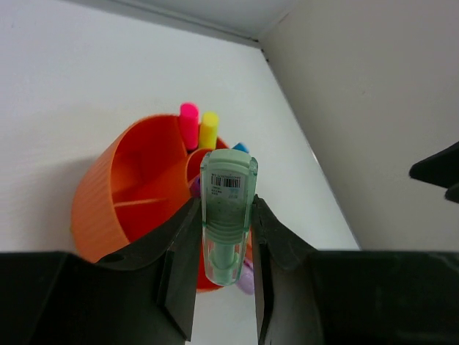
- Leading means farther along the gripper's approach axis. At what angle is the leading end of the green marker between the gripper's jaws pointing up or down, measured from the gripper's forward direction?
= 68 deg up
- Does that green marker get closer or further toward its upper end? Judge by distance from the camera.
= closer
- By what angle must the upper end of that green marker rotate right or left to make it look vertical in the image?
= turn it 3 deg left
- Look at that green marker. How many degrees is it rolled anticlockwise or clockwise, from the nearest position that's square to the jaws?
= 4 deg clockwise
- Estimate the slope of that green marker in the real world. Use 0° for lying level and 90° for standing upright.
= 42 deg
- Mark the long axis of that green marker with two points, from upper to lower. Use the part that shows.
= (x=230, y=149) and (x=222, y=285)
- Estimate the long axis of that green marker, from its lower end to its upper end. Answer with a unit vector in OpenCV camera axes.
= x=0.05, y=-0.87, z=-0.48
